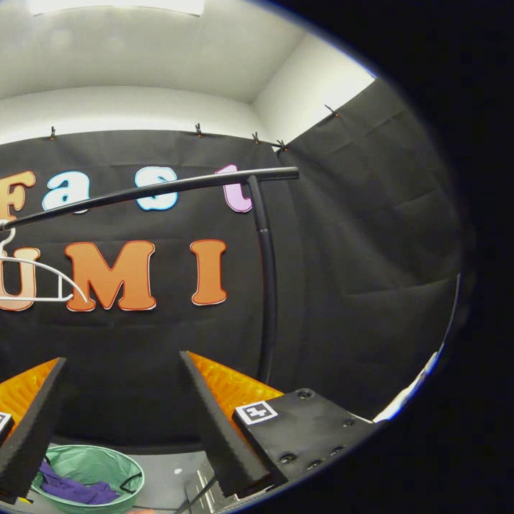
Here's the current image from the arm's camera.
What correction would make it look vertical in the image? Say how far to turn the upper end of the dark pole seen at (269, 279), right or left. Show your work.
Ends: upper (250, 175); lower (261, 383)
Result: Turn it 3 degrees right.
